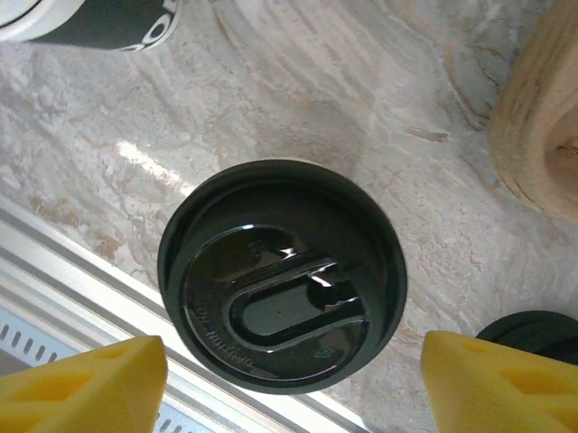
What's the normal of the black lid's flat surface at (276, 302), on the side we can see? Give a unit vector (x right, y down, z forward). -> x=-0.13, y=0.31, z=-0.94
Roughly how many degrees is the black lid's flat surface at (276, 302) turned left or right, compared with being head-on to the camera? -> left by 11°
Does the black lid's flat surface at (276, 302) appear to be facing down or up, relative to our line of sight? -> down
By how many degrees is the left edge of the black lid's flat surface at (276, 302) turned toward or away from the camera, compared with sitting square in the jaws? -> away from the camera by 7°
